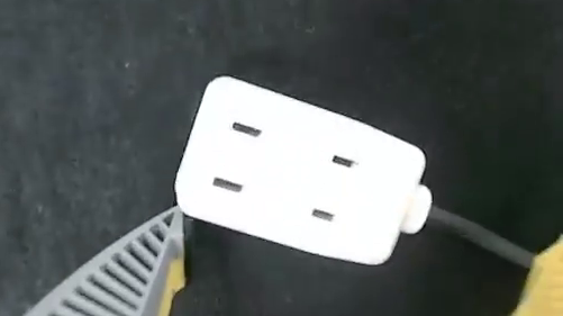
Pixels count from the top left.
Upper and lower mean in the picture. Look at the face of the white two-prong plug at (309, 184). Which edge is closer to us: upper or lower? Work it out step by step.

Normal (right, down, forward): (0.17, 0.18, -0.97)
Result: Upper

